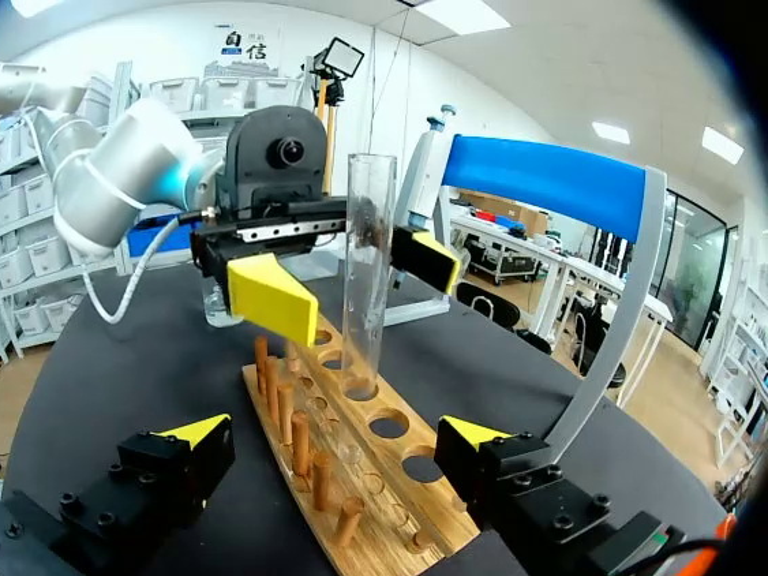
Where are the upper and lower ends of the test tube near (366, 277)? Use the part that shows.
(374, 155) and (356, 399)
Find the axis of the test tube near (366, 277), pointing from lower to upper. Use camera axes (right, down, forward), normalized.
(0.10, -0.93, -0.36)
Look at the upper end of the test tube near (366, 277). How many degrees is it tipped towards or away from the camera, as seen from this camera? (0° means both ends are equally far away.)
24° towards the camera
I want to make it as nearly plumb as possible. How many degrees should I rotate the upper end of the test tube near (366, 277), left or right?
turn it 1° right
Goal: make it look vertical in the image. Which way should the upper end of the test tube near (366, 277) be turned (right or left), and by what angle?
turn it 4° left
